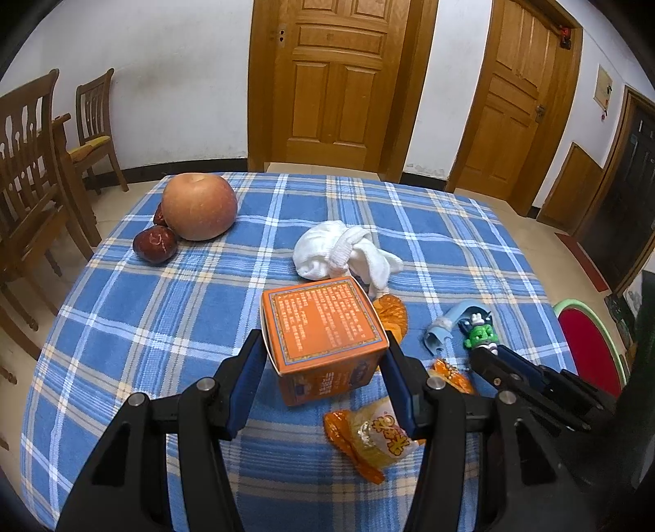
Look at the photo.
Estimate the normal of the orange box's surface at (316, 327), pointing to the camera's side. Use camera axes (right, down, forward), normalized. (0.06, -0.72, -0.69)
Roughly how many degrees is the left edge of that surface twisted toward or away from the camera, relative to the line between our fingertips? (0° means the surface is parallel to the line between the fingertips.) 2° toward the camera
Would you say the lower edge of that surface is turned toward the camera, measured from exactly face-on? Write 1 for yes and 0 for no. 1
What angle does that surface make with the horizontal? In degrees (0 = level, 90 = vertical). 3°
